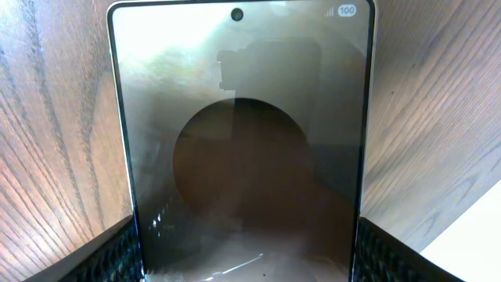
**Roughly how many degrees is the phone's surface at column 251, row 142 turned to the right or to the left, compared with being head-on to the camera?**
2 degrees left

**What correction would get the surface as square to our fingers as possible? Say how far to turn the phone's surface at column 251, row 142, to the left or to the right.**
turn it 2 degrees right

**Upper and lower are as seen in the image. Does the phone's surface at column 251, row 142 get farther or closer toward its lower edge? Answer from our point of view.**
farther

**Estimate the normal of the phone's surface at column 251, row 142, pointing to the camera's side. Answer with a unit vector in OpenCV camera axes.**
x=-0.04, y=0.23, z=-0.97

